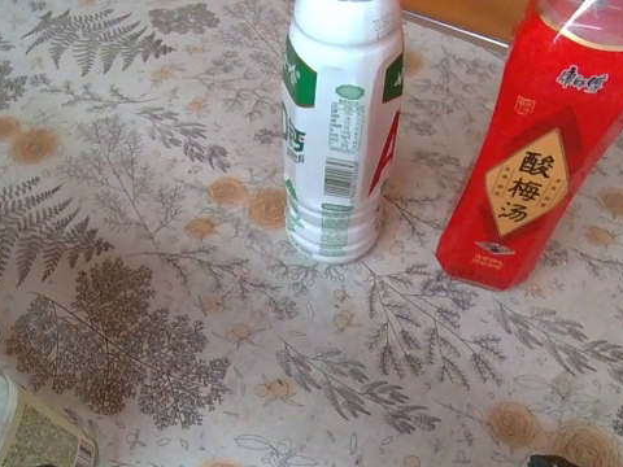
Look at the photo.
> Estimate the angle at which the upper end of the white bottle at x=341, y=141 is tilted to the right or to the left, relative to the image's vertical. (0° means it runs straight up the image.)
to the right by 3°
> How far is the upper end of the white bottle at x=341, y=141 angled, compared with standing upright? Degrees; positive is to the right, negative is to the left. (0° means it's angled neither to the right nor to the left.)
-1
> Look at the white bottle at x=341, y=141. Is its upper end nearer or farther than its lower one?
nearer
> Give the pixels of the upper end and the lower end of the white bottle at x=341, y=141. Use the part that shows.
x=347, y=0 and x=335, y=263
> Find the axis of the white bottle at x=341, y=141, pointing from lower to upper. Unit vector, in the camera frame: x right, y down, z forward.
(-0.01, -0.65, -0.76)
